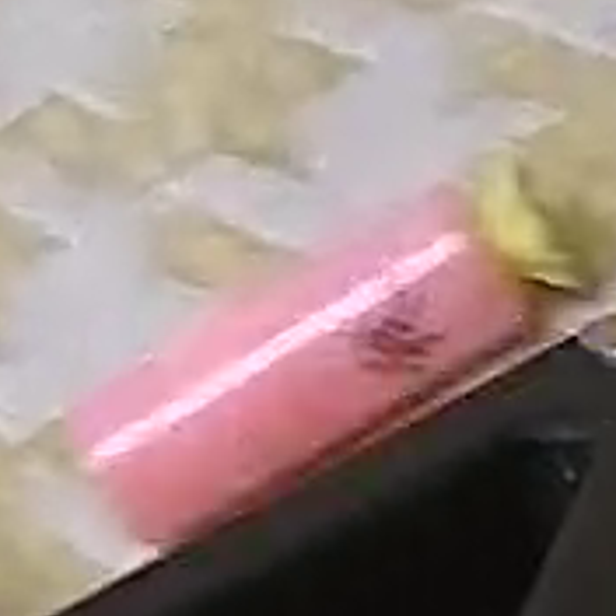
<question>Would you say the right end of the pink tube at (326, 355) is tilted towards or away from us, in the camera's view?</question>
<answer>Towards us.</answer>
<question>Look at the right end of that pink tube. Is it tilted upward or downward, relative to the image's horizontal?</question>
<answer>Upward.</answer>
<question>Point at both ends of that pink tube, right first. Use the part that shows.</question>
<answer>(560, 220) and (96, 490)</answer>
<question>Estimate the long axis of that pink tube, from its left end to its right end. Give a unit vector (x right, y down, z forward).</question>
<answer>(0.84, -0.48, -0.27)</answer>
